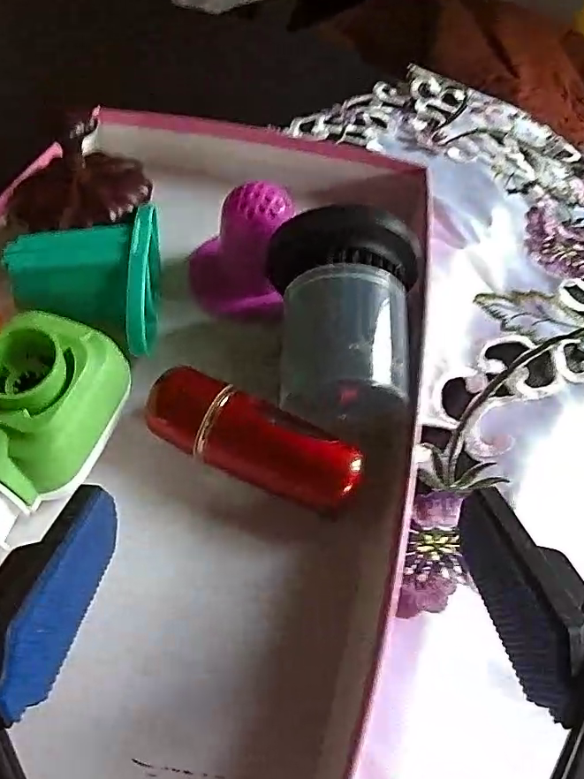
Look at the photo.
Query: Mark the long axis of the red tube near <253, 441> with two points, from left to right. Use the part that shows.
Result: <153, 386> and <355, 494>
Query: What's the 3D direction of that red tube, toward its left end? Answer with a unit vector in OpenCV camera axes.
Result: x=-0.88, y=-0.45, z=0.10
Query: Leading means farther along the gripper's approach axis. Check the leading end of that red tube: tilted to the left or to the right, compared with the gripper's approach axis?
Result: left
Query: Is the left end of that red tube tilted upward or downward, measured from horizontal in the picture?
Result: up
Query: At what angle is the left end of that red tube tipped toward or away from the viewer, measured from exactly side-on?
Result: away by 7 degrees
